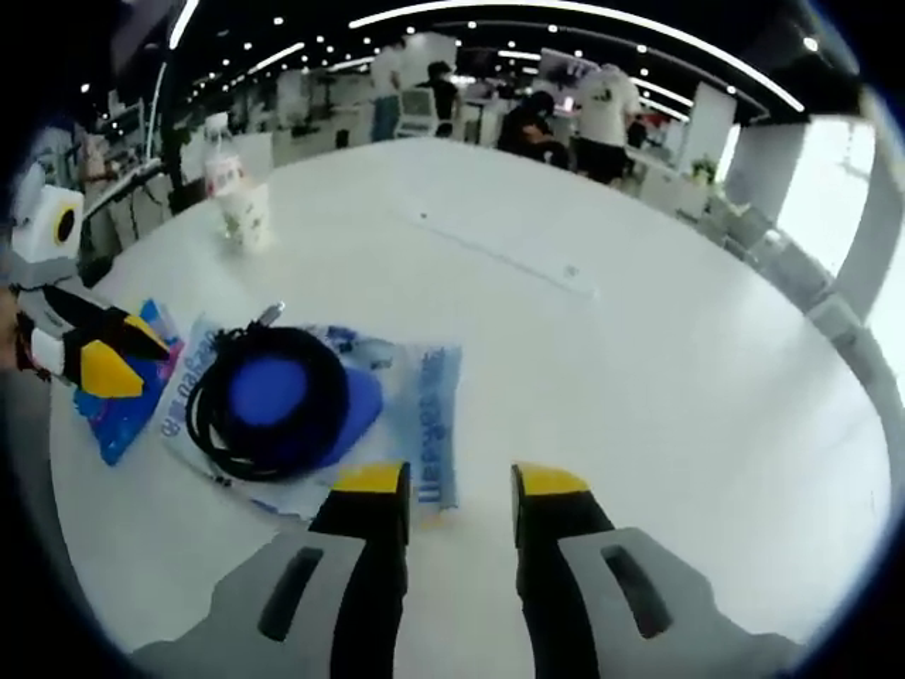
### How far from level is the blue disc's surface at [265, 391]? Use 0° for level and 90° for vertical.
6 degrees

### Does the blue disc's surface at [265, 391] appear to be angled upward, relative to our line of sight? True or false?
true

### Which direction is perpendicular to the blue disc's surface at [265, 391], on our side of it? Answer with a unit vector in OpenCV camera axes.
x=0.02, y=-0.64, z=-0.77

